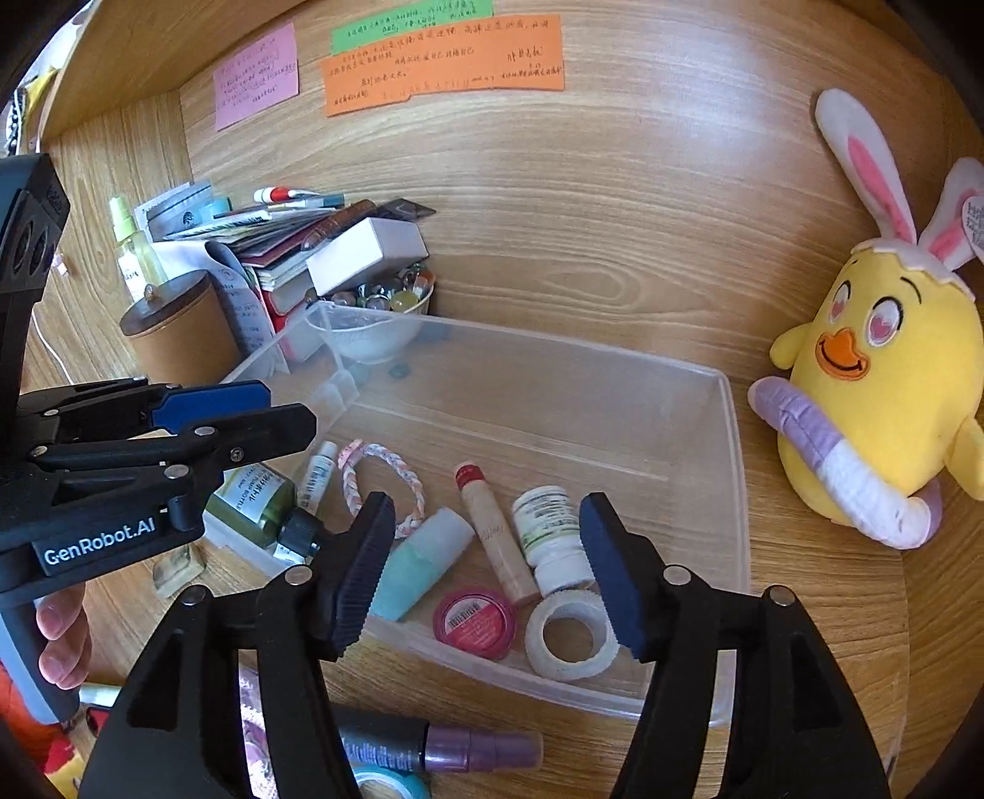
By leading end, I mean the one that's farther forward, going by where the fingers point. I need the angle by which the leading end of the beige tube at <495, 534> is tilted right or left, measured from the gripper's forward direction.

left by 21 degrees

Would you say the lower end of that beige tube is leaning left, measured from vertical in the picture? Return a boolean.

false

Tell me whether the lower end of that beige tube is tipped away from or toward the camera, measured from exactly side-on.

toward

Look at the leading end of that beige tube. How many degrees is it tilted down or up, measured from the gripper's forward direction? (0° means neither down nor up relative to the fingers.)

up by 25 degrees

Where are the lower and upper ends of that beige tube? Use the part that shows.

<526, 603> and <464, 463>

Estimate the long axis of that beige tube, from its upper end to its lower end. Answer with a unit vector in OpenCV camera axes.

[0.35, 0.59, -0.73]

